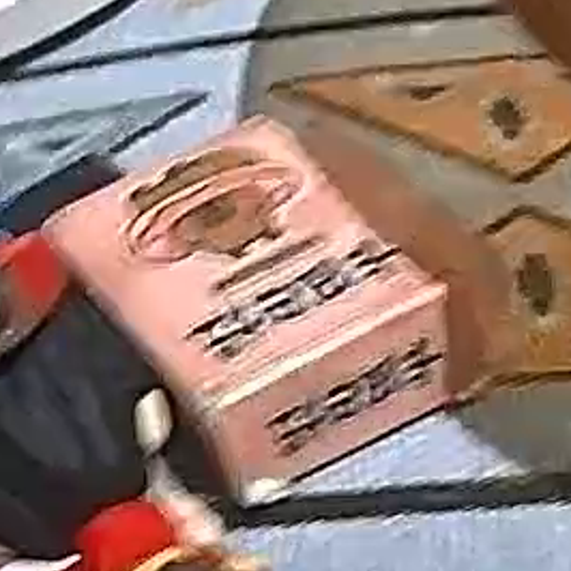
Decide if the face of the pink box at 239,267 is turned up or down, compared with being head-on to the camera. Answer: up
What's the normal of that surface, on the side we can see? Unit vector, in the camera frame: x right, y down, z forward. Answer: [-0.16, -0.75, -0.64]
